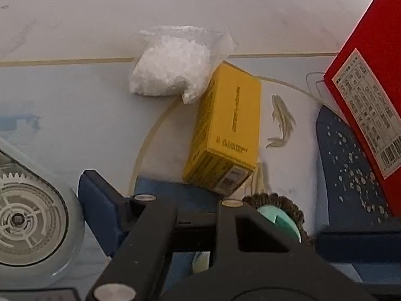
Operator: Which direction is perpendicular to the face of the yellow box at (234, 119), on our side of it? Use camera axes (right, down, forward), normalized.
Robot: (0.45, -0.52, -0.73)
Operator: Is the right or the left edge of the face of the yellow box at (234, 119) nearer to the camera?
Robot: the left edge
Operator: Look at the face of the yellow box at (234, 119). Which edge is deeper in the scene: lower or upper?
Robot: the upper edge
